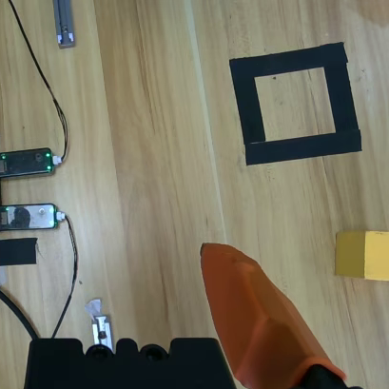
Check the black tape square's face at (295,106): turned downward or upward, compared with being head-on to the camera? up
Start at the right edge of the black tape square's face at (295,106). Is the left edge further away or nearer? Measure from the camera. nearer
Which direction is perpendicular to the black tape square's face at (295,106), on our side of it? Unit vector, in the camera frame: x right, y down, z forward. (0.20, -0.16, -0.97)
